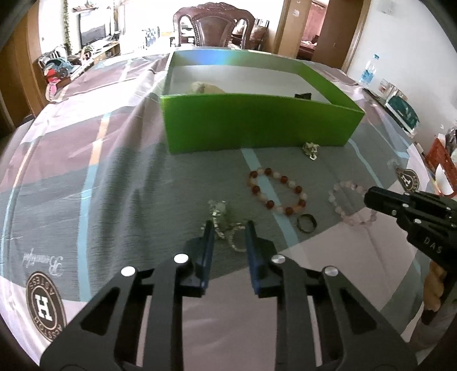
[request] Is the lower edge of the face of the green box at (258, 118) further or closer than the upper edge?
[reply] further
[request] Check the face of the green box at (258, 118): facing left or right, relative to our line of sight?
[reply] right
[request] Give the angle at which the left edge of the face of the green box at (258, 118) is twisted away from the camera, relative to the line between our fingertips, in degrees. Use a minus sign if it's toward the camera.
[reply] -12
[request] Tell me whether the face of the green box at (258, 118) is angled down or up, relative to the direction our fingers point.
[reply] down
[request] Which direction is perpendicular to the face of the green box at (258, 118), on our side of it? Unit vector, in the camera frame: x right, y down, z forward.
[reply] [0.21, 0.83, -0.52]
